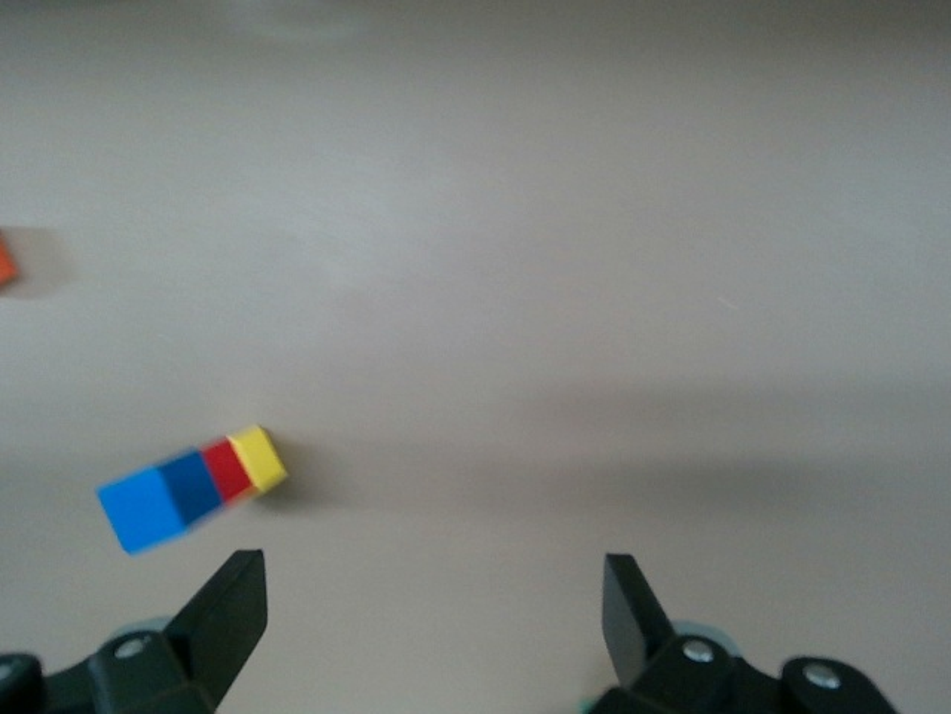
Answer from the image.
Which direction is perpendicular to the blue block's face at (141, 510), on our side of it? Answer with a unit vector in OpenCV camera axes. [-0.05, 0.04, -1.00]
